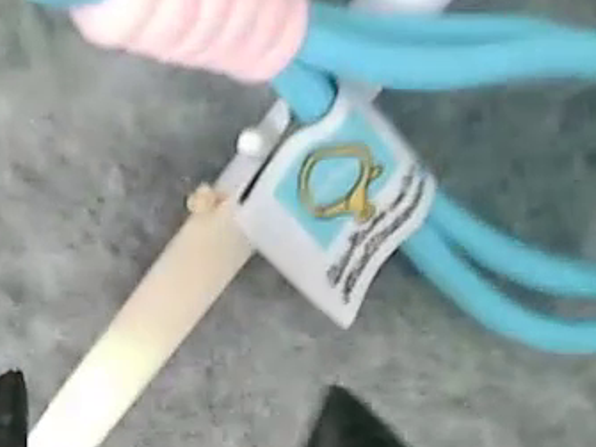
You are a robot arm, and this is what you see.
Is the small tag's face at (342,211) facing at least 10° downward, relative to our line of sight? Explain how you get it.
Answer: Normal (right, down, forward): (0.49, 0.29, -0.82)
Result: Yes
